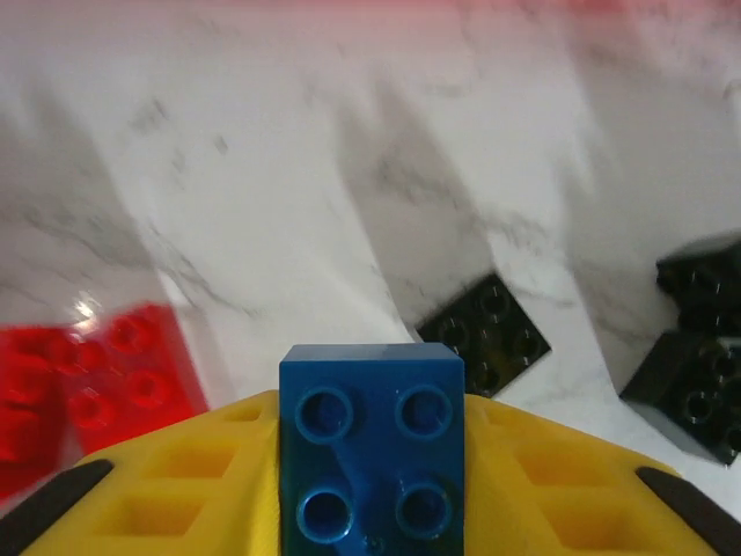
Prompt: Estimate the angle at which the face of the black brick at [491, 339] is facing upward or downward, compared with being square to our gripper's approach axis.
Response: Up by 37 deg

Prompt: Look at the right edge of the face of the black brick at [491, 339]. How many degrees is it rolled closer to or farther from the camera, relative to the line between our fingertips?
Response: Farther by 9 deg

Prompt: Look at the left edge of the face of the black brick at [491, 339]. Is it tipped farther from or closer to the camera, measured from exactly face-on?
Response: Closer

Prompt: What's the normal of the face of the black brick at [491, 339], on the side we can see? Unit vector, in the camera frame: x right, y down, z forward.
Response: (0.14, -0.12, -0.98)

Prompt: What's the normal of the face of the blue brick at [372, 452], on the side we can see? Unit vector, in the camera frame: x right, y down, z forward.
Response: (0.01, -0.09, -1.00)

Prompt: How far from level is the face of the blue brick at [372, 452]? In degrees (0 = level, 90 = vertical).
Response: 4 deg

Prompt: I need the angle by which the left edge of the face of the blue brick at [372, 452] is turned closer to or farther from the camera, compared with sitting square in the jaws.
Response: Closer by 1 deg

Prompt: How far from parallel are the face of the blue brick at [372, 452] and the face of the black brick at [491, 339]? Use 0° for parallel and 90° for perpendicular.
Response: 7 deg

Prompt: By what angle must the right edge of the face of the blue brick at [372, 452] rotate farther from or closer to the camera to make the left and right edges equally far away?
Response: Turn it closer to the camera by 1 deg

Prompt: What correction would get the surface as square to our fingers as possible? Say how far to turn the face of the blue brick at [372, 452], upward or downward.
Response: Turn it down by 35 deg

